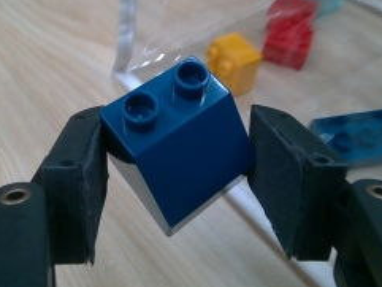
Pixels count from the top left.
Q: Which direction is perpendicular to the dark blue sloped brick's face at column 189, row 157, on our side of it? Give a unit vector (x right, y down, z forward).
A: [0.46, 0.22, -0.86]
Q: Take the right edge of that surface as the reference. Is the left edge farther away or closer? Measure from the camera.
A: Closer.
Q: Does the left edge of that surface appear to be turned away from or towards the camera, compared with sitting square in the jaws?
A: Towards.
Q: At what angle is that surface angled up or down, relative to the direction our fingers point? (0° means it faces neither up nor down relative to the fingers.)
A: Up by 10°.
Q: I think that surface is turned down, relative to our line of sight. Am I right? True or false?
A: True.
